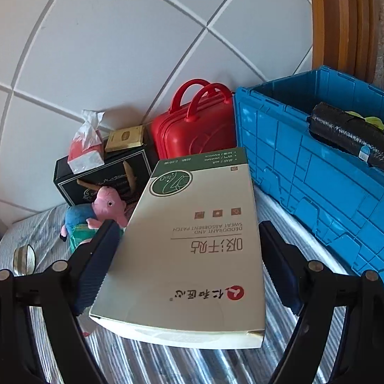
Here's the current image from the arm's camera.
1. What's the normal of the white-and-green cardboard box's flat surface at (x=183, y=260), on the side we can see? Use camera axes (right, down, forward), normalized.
[-0.24, -0.77, -0.59]
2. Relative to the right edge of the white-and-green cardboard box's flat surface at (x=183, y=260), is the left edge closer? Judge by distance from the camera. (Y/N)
N
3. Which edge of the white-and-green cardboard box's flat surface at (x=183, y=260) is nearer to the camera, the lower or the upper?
the lower edge
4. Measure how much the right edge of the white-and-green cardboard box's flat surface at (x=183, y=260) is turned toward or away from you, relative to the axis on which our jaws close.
15° toward me
